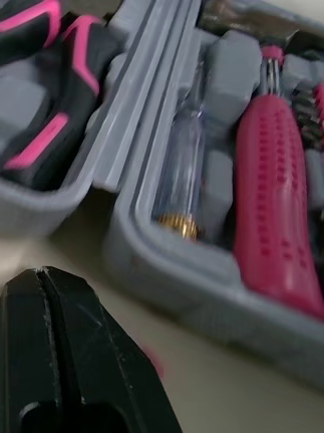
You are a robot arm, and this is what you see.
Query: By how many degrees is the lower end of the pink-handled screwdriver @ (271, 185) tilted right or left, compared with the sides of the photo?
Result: 3 deg right.
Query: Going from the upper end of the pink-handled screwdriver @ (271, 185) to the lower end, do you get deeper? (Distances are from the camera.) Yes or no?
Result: No.
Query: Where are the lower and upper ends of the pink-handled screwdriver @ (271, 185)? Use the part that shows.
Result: (278, 315) and (262, 48)
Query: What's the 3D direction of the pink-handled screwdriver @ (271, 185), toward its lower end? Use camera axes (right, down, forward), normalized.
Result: (-0.12, 0.66, -0.75)
